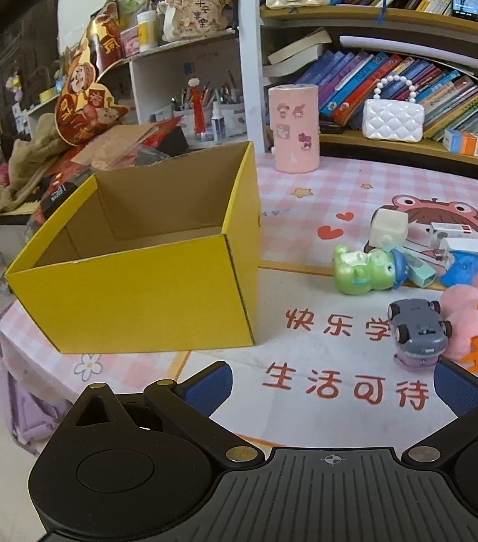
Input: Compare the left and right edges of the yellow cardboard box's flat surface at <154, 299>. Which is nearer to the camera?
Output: The right edge
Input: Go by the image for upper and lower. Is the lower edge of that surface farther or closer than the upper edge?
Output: Farther
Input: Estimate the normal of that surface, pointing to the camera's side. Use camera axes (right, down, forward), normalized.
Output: [-0.10, 0.65, -0.76]
